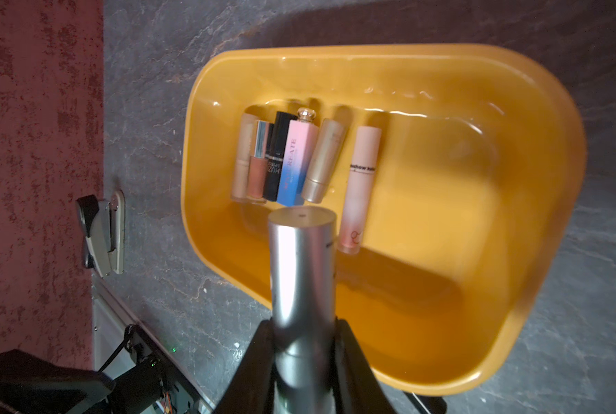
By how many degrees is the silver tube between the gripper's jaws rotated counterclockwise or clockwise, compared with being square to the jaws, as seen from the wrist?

1° CCW

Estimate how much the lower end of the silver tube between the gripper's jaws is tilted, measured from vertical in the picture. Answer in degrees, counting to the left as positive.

-1

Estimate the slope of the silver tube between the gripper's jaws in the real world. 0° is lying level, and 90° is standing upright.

4°

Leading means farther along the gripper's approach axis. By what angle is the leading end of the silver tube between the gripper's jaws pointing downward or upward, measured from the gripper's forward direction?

74° up

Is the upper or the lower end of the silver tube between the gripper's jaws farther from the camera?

lower

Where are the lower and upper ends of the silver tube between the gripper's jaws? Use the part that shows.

column 304, row 412 and column 302, row 206

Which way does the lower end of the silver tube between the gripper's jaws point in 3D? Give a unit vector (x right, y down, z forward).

x=0.01, y=0.98, z=0.20

